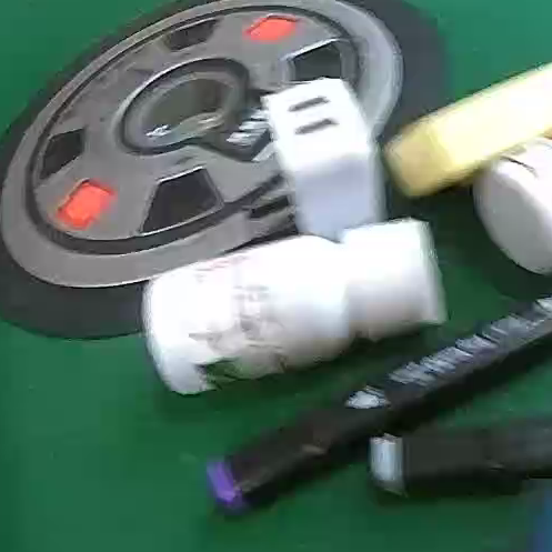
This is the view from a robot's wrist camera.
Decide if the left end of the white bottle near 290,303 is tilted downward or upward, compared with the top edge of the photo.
down
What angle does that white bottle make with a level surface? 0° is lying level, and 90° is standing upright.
5°
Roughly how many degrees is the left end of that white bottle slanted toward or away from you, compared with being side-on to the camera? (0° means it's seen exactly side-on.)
2° away
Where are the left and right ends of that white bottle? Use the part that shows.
147,346 and 437,264
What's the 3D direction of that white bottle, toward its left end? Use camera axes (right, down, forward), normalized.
(-0.97, 0.25, 0.05)
